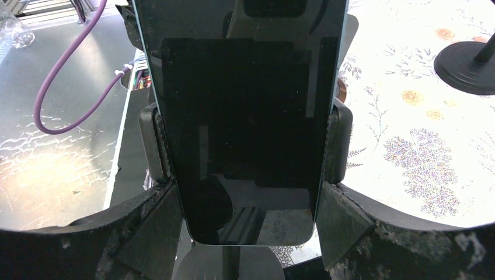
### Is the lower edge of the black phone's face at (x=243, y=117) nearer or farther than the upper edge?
farther

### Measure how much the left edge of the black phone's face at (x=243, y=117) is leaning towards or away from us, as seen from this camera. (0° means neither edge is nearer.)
4 deg away

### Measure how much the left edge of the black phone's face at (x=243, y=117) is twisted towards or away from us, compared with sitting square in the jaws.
2 deg away

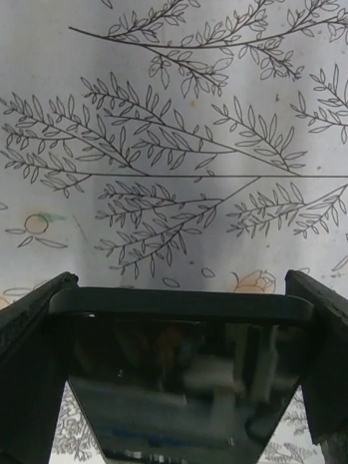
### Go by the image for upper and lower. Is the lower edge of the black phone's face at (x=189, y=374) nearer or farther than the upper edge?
farther

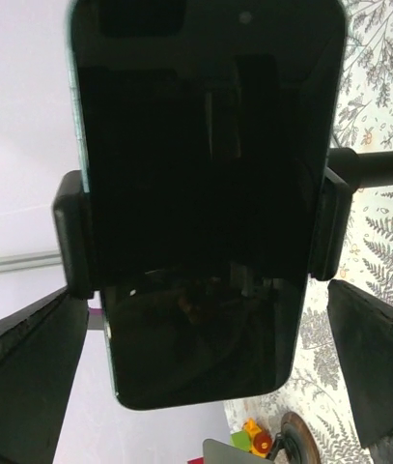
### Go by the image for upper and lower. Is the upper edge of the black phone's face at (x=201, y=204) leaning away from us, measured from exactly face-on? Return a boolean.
false

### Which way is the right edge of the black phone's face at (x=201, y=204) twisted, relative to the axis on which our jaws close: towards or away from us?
away

